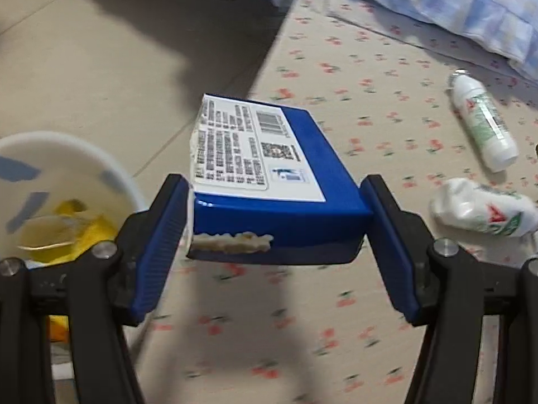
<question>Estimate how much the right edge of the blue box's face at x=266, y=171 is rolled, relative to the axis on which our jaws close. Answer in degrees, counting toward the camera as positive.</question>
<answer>-11</answer>
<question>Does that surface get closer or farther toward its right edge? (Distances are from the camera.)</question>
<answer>farther</answer>
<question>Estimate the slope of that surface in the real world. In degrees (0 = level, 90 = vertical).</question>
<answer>22°</answer>
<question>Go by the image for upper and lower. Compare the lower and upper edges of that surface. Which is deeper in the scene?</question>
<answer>upper</answer>
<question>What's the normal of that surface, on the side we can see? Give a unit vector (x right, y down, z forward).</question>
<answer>x=0.20, y=-0.71, z=-0.68</answer>
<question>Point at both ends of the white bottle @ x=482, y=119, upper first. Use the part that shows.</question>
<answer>x=454, y=71 and x=506, y=168</answer>
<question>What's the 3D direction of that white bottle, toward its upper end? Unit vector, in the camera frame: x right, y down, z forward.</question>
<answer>x=-0.14, y=-0.92, z=0.37</answer>
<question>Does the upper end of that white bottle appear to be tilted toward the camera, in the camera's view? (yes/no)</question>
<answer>no</answer>
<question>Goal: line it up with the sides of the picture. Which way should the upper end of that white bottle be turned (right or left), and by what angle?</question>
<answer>turn it 28° right</answer>
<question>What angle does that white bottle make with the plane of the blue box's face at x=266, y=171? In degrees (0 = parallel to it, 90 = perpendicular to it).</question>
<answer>22°</answer>
